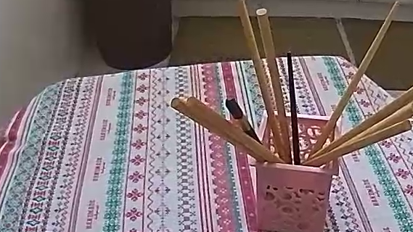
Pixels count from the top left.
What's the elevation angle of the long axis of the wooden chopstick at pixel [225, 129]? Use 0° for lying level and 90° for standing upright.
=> 51°
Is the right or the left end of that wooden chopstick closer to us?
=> The left end
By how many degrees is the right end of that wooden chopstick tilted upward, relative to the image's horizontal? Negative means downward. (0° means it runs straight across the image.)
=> -33
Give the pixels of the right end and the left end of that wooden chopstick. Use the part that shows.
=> [276, 162] and [174, 95]
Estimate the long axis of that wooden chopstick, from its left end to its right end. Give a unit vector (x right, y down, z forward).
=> x=0.59, y=0.39, z=0.71
